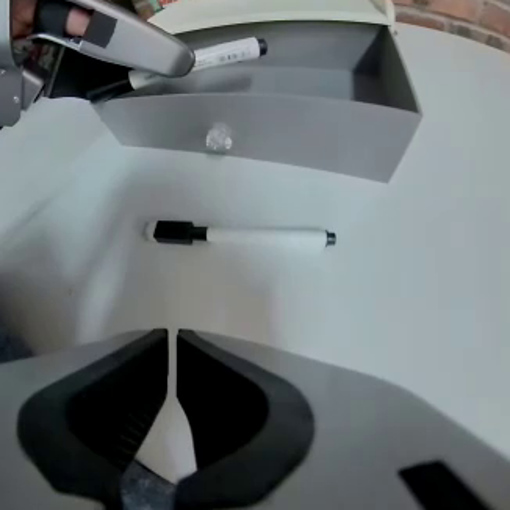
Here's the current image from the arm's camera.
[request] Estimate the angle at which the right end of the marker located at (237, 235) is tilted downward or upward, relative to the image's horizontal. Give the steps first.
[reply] Ends: right (335, 239); left (144, 231)
Result: 2 degrees down
